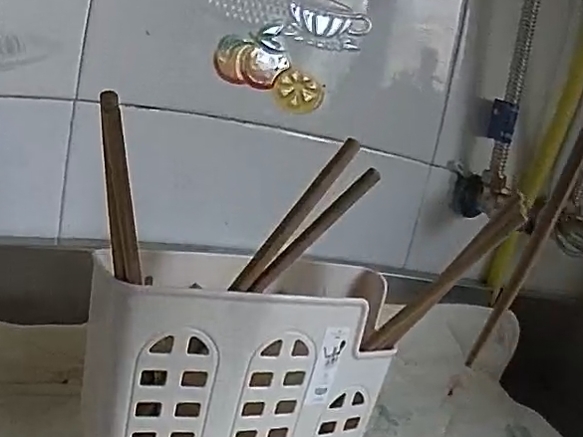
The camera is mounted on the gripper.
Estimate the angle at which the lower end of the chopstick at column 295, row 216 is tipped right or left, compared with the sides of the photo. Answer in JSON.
{"direction": "left", "degrees": 38}
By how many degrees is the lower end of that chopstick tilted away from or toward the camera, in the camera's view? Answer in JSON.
{"direction": "away", "degrees": 7}
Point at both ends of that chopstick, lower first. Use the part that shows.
column 234, row 294 and column 356, row 140
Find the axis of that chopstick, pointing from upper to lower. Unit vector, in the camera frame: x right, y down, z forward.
x=-0.61, y=0.78, z=0.12
